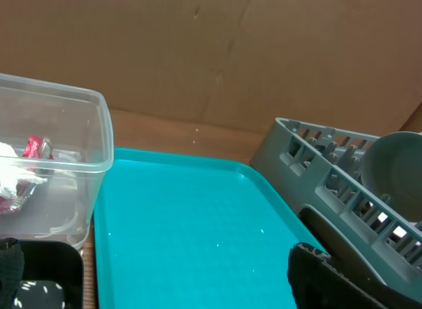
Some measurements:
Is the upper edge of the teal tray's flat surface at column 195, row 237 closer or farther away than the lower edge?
farther away
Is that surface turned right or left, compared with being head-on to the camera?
right
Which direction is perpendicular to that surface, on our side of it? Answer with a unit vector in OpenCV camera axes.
[0.35, -0.83, -0.43]
